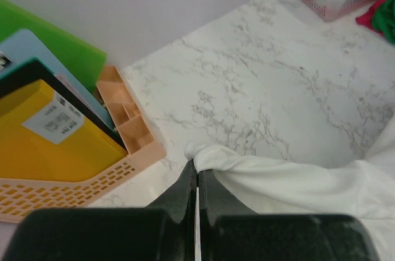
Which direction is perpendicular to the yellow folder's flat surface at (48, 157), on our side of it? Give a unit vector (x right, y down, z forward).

[0.56, 0.68, -0.47]

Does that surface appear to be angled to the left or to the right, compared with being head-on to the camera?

right

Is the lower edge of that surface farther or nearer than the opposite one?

farther

